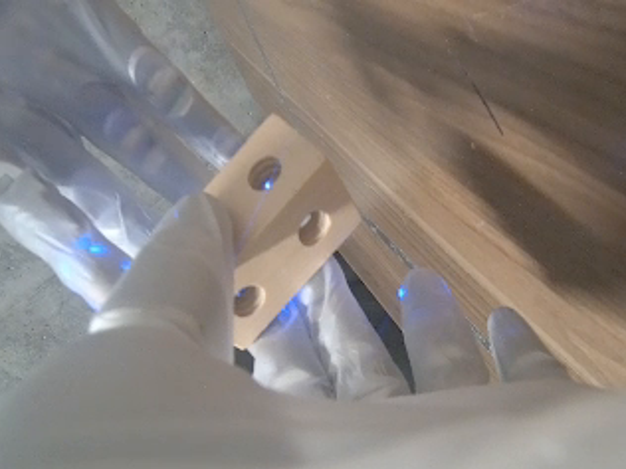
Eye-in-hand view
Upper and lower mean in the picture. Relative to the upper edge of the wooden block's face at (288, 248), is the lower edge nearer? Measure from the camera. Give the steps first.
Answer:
Normal (right, down, forward): (0.44, 0.31, -0.84)
Result: No.
